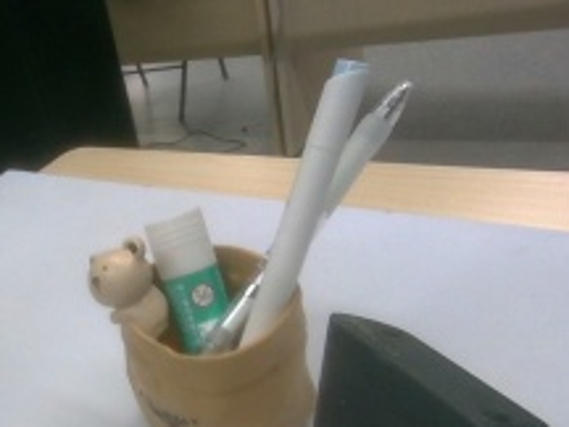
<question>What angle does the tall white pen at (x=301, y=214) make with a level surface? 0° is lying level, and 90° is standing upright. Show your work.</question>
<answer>Ends: upper (x=355, y=62); lower (x=253, y=348)
Axis, lower to upper (right, down, forward): (0.29, -0.94, -0.19)
Up: (-0.12, -0.85, -0.52)
Result: 59 deg</answer>
